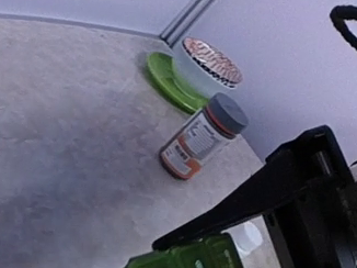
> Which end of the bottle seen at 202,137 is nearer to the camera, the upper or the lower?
upper
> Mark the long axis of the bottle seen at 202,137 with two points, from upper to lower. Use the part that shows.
236,103 and 169,171
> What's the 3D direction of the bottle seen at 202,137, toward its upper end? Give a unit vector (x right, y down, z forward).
x=0.62, y=-0.67, z=-0.41
